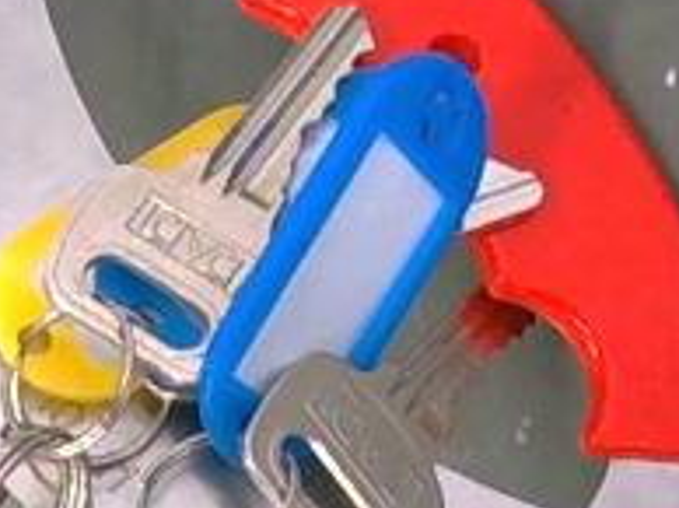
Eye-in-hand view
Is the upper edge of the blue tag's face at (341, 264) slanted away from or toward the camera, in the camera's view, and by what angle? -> Toward the camera by 1°.
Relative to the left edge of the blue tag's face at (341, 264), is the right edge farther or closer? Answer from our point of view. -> Farther.
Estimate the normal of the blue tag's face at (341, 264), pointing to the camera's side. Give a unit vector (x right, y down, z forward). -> x=0.42, y=0.00, z=-0.91
